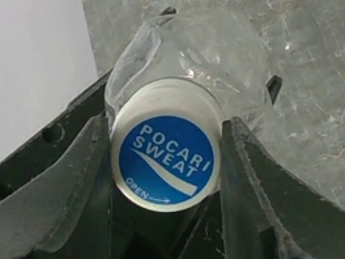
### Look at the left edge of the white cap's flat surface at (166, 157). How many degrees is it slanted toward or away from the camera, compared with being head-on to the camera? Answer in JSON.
{"direction": "toward", "degrees": 3}

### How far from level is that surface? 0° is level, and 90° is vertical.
62°.

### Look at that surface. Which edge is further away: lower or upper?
The lower edge.

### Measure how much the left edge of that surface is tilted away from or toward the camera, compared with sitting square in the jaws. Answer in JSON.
{"direction": "toward", "degrees": 3}

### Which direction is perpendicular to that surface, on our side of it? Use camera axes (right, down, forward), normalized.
x=0.05, y=0.52, z=-0.85

